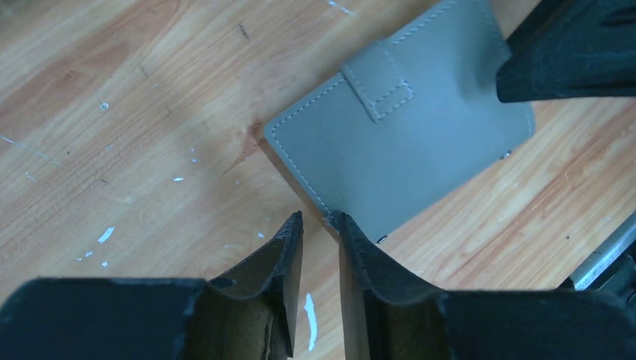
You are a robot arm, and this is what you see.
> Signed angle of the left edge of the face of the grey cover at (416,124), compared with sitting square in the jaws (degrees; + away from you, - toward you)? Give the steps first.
Normal (right, down, forward): [0.09, 0.21, -0.97]
Line between the fingertips: [1.00, 0.01, -0.01]
Result: -6
